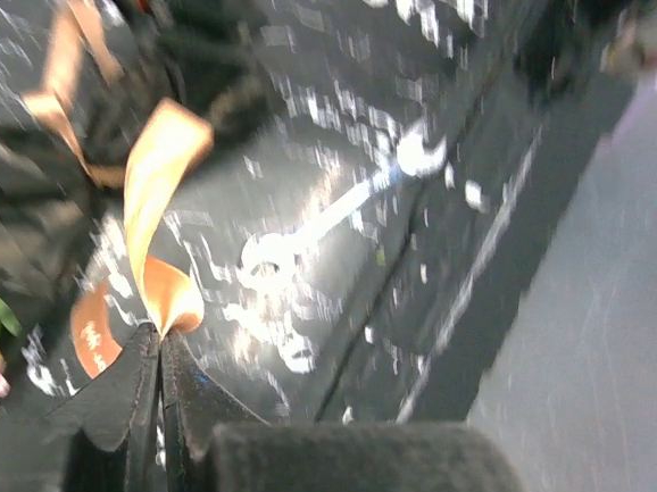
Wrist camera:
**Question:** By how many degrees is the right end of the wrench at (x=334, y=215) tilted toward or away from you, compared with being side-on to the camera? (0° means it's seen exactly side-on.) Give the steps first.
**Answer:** Ends: right (x=443, y=139); left (x=239, y=280)
Axis, left to right (right, down, forward): (0.75, -0.54, 0.38)
Result: 26° away from me

